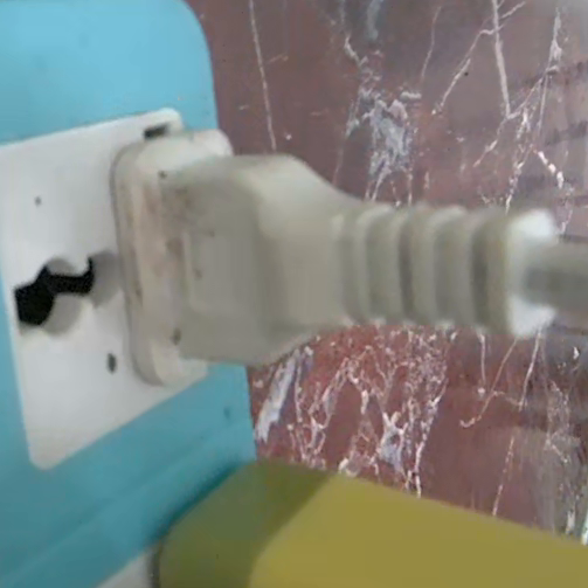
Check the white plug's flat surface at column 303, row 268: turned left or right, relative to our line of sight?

Left

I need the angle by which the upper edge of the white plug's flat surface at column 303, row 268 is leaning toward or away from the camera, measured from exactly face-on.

16 deg toward the camera

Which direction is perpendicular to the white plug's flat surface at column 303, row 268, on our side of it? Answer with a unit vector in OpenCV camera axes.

x=-0.39, y=0.28, z=-0.88

